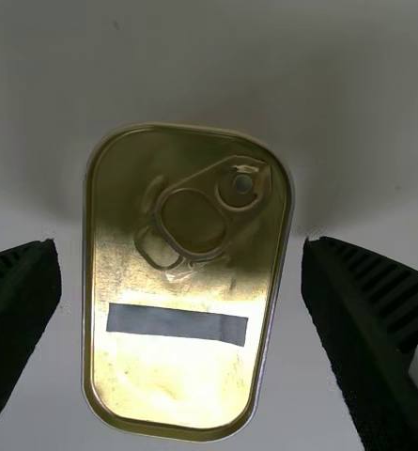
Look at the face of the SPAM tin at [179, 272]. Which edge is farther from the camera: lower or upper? Lower
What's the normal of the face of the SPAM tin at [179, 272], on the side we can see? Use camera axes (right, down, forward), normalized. x=-0.05, y=0.29, z=-0.96
